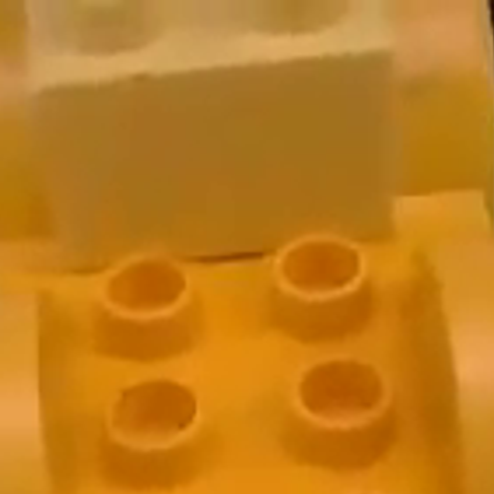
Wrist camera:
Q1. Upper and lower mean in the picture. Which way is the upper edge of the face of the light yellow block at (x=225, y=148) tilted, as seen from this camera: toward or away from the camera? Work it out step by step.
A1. Normal (right, down, forward): [0.06, 0.54, -0.84]
Result: toward

